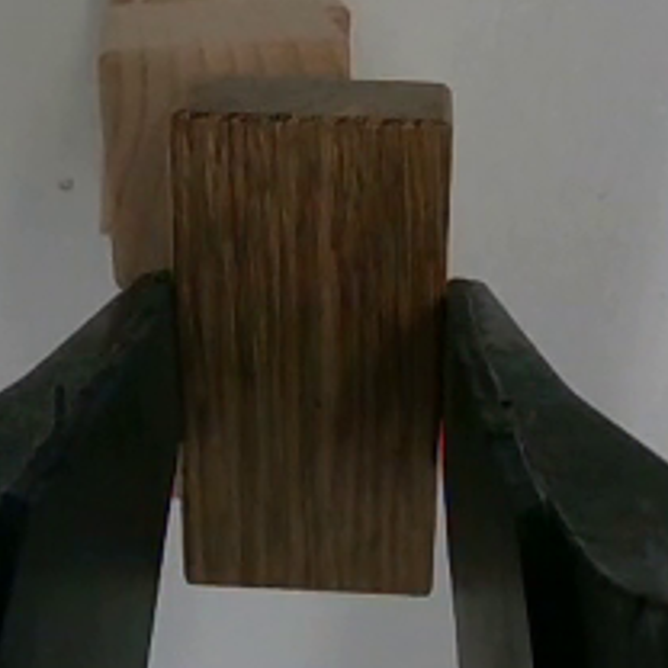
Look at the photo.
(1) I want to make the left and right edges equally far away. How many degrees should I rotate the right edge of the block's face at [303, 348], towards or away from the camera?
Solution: turn it 6° away from the camera
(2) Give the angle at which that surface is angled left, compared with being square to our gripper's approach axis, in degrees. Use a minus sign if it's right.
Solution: 3
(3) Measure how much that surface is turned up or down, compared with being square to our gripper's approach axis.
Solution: 31° up
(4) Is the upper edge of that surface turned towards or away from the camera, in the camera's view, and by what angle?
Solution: 28° towards the camera
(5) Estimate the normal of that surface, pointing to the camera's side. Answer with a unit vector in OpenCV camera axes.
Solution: [-0.08, 0.46, -0.88]
